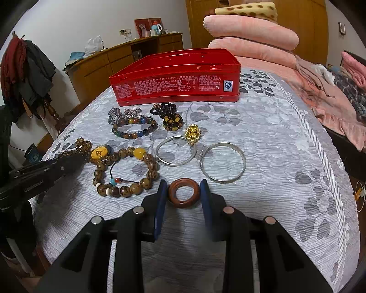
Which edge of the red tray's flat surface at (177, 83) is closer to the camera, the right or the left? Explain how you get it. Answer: Normal (right, down, forward): (-0.16, 0.71, -0.68)
Result: Right.
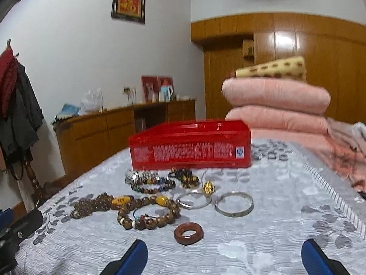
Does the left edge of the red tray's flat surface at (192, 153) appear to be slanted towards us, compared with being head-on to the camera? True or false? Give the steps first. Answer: Normal (right, down, forward): (-0.22, 0.18, -0.96)
Result: False.
